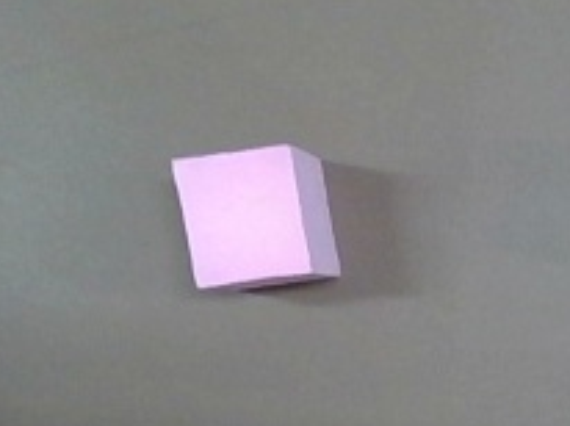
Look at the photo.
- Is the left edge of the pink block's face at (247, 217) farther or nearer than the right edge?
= Farther.
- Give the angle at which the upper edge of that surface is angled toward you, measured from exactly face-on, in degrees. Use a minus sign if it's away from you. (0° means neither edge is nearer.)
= -2
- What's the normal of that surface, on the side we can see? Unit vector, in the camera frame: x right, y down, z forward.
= [-0.32, -0.04, -0.95]
